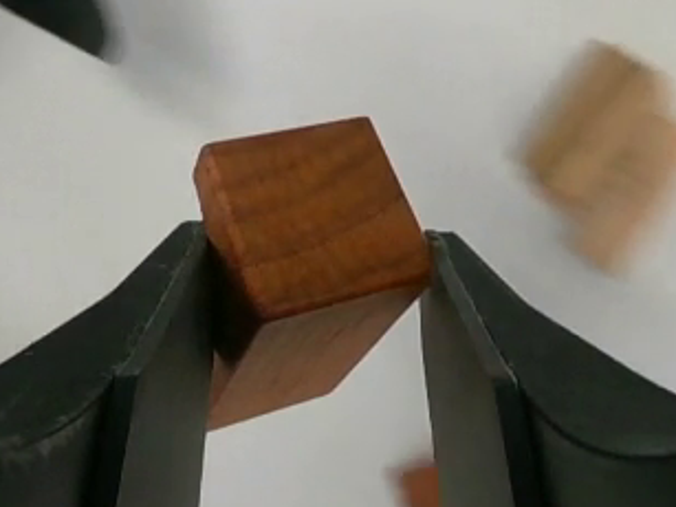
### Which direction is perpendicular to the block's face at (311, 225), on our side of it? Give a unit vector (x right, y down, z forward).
x=0.19, y=-0.45, z=-0.87

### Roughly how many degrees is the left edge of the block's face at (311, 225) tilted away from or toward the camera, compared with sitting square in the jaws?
11° toward

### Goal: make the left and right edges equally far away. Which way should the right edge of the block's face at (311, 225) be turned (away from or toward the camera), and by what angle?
turn it 11° toward the camera

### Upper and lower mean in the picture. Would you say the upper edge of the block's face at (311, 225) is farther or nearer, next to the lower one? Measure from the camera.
farther

